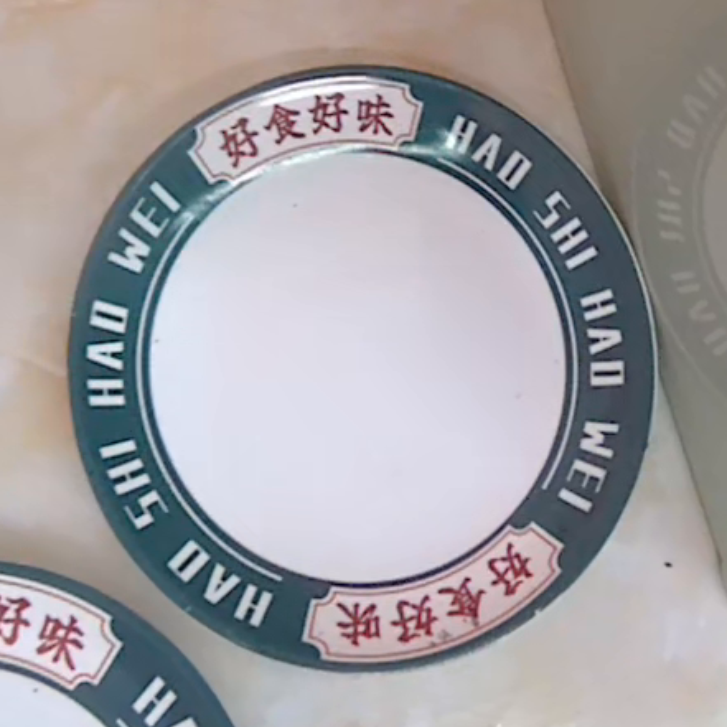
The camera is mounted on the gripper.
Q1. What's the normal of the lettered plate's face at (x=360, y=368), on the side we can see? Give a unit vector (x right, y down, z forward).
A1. [0.05, -0.29, -0.96]

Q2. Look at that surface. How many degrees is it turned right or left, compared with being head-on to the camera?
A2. Right by 3°

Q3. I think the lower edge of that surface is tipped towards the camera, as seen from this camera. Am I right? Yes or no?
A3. Yes

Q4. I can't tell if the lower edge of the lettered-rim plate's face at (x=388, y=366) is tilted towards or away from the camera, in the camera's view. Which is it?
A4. Towards the camera

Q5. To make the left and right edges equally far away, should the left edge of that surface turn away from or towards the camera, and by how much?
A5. Turn it away from the camera by 5°

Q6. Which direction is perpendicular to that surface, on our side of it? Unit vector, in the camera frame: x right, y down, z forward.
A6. [0.06, -0.29, -0.96]

